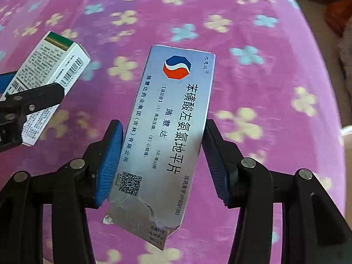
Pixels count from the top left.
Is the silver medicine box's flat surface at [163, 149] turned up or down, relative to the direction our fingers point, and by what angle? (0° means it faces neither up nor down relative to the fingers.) 42° up
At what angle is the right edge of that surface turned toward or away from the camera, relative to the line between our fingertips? 8° toward
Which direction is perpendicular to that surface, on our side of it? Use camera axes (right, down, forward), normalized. [-0.05, -0.19, -0.98]
